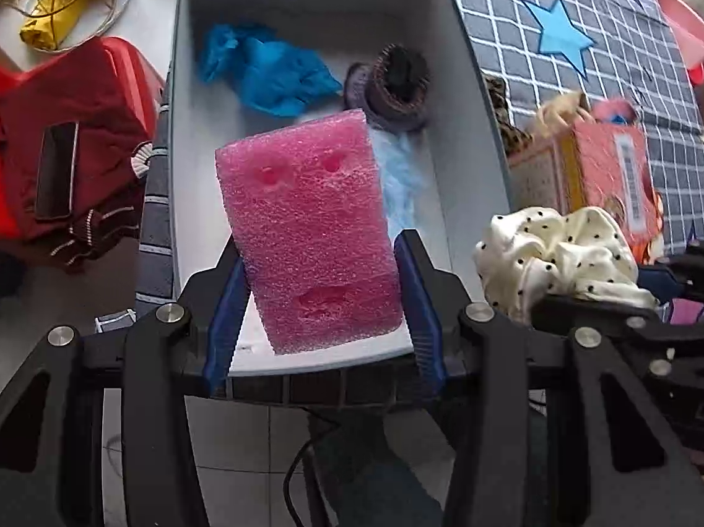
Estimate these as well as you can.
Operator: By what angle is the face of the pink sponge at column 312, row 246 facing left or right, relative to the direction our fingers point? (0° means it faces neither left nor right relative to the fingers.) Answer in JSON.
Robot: {"direction": "right", "degrees": 3}
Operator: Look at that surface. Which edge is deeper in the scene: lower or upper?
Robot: lower
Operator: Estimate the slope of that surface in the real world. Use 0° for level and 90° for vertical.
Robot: 21°
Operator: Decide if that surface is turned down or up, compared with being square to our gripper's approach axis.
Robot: up
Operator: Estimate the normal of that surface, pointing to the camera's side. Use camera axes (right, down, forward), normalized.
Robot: (0.14, 0.39, -0.91)
